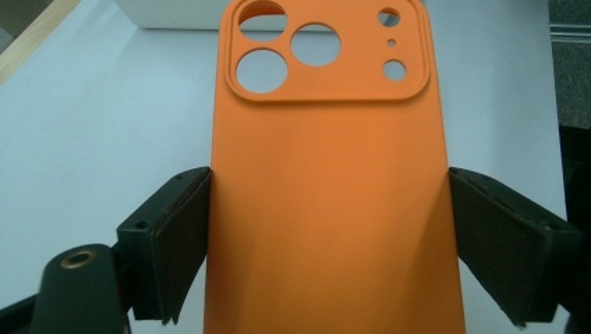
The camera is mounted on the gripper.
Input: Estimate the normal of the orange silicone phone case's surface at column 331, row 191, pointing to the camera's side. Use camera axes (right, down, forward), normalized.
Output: x=0.00, y=-0.19, z=-0.98
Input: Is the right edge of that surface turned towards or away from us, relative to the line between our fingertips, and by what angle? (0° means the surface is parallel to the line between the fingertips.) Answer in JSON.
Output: {"direction": "none", "degrees": 0}
